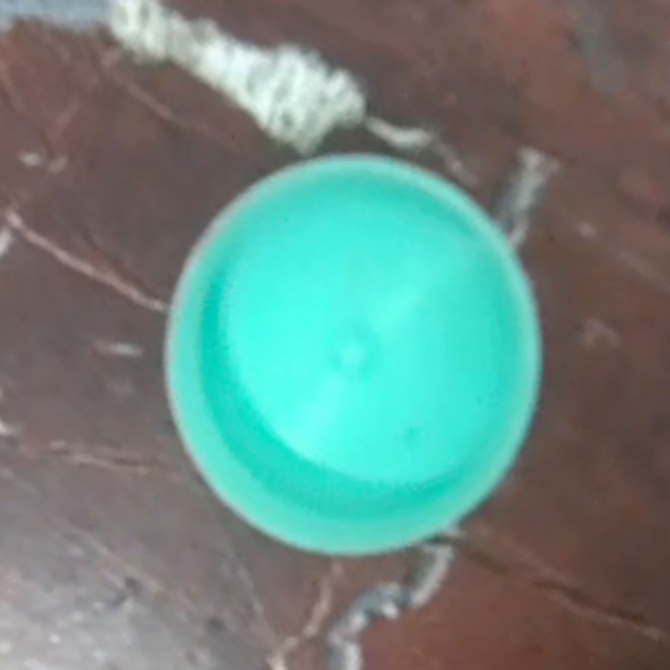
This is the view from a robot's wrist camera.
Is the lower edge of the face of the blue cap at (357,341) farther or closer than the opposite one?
farther
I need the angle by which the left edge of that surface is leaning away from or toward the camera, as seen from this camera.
away by 11°
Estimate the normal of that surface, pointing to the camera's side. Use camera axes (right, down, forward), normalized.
x=-0.20, y=0.22, z=-0.96
